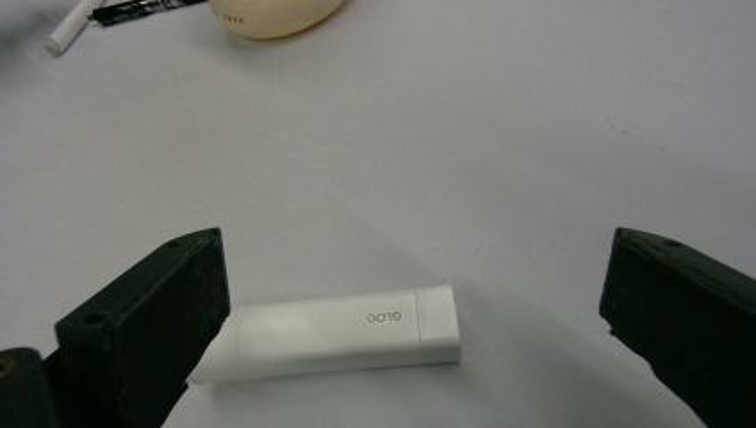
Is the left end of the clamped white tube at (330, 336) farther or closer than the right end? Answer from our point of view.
Farther.
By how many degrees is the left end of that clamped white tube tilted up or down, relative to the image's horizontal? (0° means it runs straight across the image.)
Down by 7°.
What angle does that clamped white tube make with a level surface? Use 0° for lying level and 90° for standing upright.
1°.
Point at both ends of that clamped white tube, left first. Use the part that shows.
(189, 353) and (457, 321)
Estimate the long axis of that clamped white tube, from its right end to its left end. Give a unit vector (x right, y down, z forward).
(-0.97, 0.17, 0.16)
